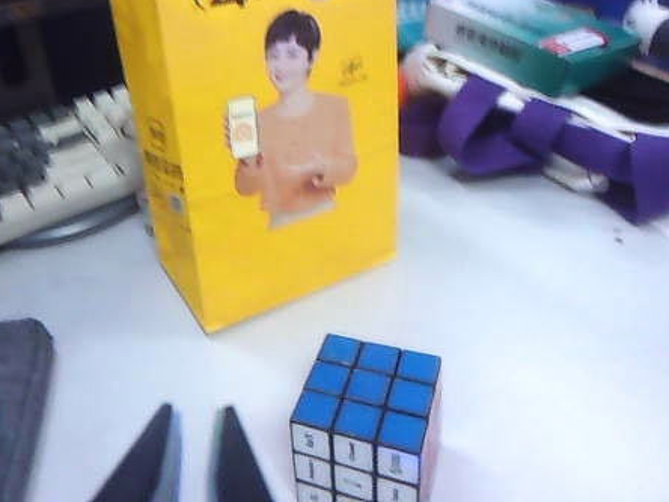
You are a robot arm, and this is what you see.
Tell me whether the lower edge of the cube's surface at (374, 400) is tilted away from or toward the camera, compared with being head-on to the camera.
Toward the camera
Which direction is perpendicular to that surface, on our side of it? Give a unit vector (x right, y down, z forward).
x=-0.05, y=-0.81, z=-0.59
